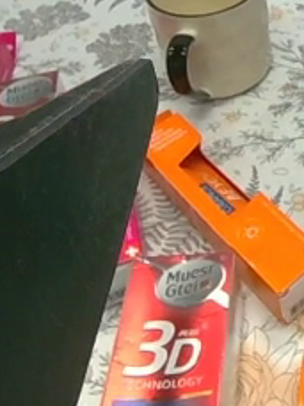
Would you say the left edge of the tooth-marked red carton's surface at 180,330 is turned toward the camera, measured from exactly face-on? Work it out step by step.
Normal (right, down, forward): [-0.22, -0.63, -0.75]
Result: Nope.

